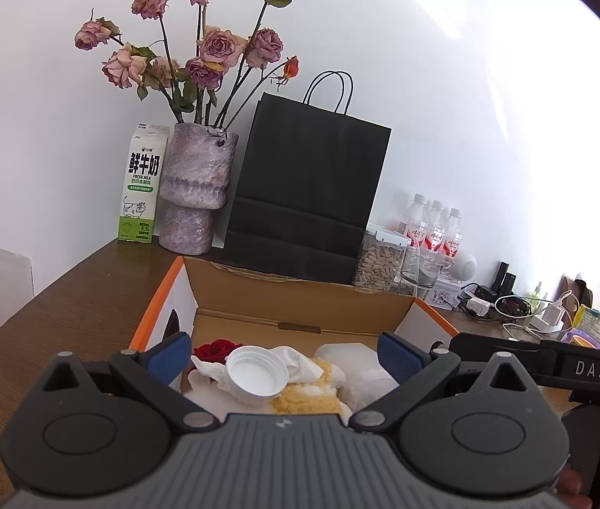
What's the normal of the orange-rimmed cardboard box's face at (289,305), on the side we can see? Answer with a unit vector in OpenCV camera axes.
(0.19, 0.31, -0.93)

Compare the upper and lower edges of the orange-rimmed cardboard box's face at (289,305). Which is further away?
lower

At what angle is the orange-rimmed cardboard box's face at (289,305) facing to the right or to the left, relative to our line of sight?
10 degrees right

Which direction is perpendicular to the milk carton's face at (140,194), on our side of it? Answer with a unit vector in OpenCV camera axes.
(0.39, 0.33, -0.86)

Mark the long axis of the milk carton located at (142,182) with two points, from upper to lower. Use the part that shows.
(151,124) and (136,241)

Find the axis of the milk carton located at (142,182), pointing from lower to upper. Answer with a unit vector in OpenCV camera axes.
(0.22, -0.94, -0.25)

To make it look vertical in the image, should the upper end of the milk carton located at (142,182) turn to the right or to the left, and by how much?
turn it 8 degrees left

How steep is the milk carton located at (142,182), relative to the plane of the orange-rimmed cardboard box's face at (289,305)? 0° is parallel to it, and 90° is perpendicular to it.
1 degree

